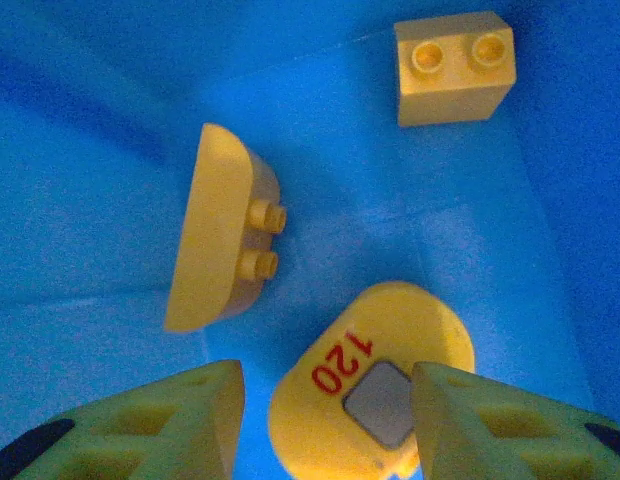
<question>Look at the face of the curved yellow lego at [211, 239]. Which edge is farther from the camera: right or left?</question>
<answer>The left edge.</answer>
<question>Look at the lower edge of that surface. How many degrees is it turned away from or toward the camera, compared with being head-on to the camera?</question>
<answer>Away from the camera by 1°.</answer>
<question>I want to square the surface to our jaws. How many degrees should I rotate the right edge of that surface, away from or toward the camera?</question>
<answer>Turn it away from the camera by 6°.</answer>
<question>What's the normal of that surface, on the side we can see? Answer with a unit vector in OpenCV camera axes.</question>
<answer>x=-0.16, y=0.01, z=-0.99</answer>
